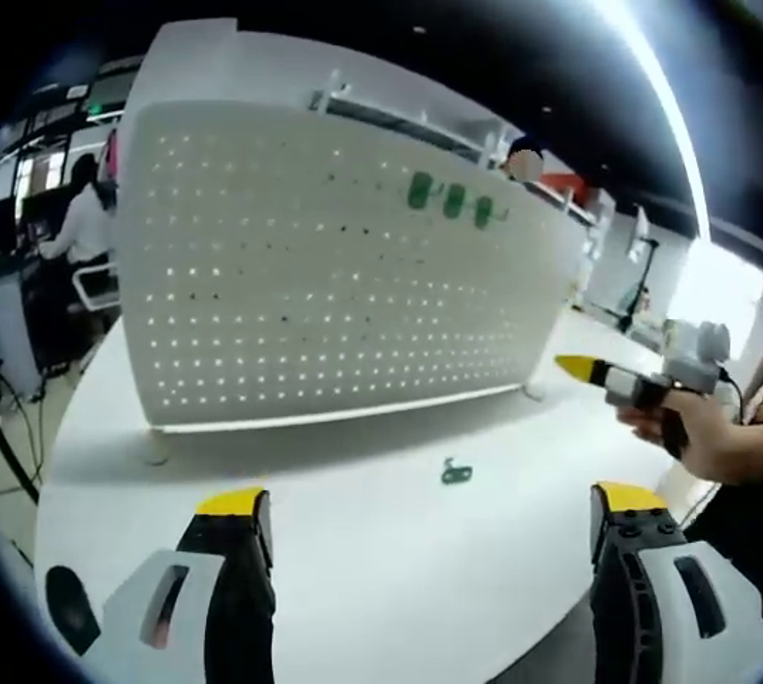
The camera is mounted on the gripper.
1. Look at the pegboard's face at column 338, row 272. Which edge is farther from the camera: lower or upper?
the lower edge
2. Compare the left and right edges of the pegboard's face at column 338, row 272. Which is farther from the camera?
the right edge
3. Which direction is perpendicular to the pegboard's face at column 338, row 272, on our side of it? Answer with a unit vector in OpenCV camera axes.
[0.41, 0.47, -0.78]
